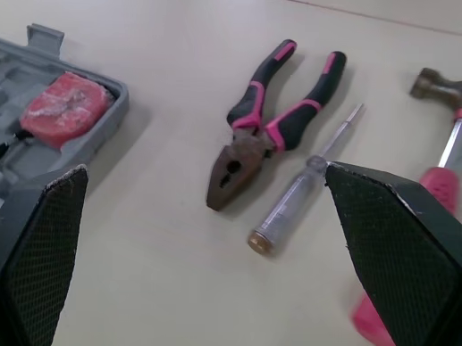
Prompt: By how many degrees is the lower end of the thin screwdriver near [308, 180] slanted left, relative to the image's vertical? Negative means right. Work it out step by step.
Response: Ends: lower [257, 252]; upper [362, 104]
Result: 35

